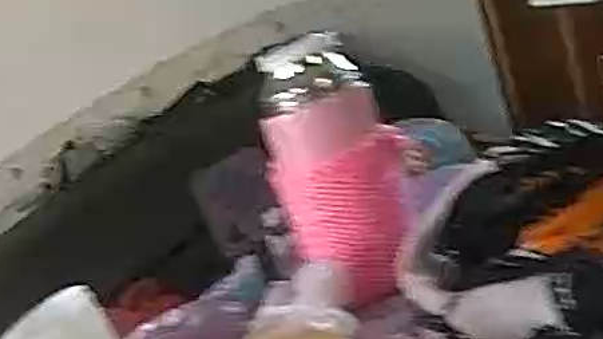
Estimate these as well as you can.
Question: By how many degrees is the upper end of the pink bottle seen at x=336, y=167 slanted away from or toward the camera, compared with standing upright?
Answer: Away from the camera by 12 degrees.

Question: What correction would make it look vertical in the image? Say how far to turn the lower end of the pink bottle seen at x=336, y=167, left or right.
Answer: Turn it left by 19 degrees.

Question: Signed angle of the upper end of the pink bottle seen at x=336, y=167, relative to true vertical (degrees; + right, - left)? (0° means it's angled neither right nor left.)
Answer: 1

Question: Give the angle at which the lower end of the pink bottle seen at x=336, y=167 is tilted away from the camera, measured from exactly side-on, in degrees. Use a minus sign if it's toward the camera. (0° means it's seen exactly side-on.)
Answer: -2

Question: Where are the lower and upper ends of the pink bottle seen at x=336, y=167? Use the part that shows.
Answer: x=382, y=296 and x=294, y=39

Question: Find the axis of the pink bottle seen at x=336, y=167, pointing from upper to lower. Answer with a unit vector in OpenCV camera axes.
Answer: (0.36, 0.93, -0.04)

